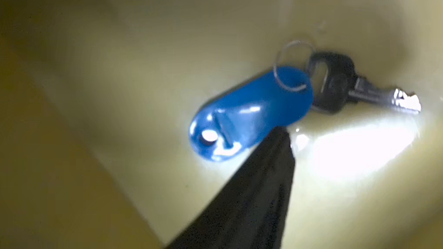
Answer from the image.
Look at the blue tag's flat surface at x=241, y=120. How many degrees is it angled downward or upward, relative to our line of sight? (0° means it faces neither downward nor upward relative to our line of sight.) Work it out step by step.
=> Normal (right, down, forward): x=-0.28, y=0.42, z=-0.86
Result: down by 26 deg
